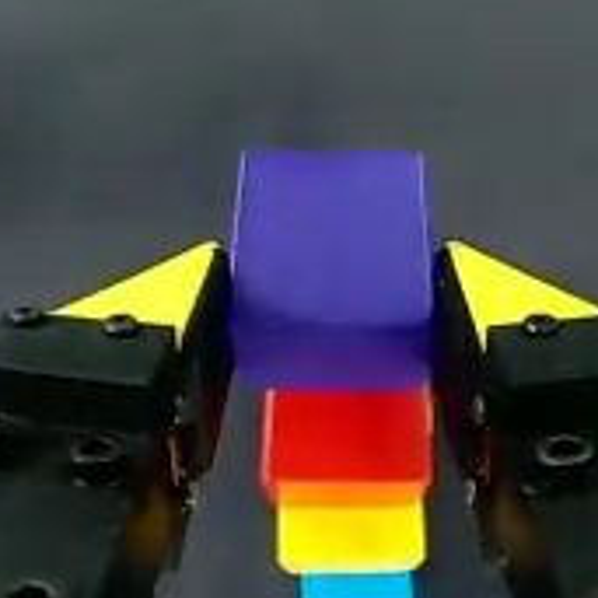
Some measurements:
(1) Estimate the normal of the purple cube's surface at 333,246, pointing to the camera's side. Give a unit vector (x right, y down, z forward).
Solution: (-0.06, -0.37, -0.93)
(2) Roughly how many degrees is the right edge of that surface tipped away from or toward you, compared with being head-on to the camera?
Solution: toward me by 1°
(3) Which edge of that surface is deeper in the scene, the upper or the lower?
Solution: the upper edge
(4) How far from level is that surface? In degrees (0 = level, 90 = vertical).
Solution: 4°
